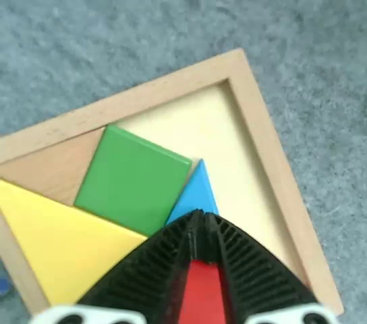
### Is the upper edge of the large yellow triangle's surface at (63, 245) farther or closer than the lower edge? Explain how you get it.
Normal (right, down, forward): [-0.09, 0.11, -0.99]
Result: closer

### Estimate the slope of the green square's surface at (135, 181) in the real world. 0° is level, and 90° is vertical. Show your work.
Normal (right, down, forward): [-0.08, 0.10, -0.99]
Up: [-0.07, 0.10, -0.99]
Result: 0 degrees

